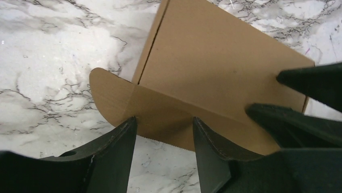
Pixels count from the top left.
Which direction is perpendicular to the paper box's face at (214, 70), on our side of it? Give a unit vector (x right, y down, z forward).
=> (0.24, 0.00, -0.97)
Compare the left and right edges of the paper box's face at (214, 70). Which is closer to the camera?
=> the left edge
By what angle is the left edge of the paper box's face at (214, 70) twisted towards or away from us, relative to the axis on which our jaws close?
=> 14° towards us
